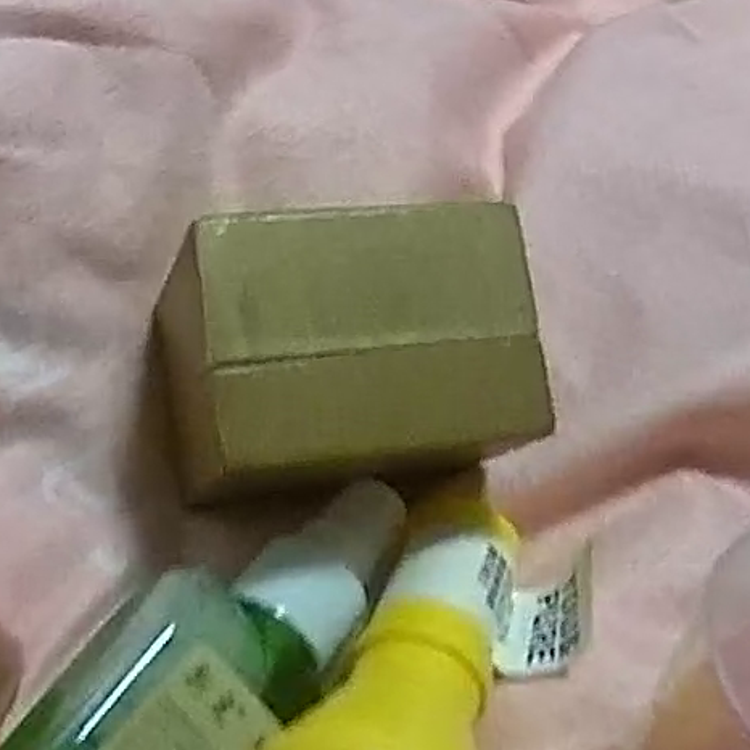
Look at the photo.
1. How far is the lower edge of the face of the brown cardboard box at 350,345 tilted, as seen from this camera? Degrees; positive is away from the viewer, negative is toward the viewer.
-13
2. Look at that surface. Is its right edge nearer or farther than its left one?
farther
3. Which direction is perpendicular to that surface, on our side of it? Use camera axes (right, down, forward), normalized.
(0.25, -0.20, -0.95)
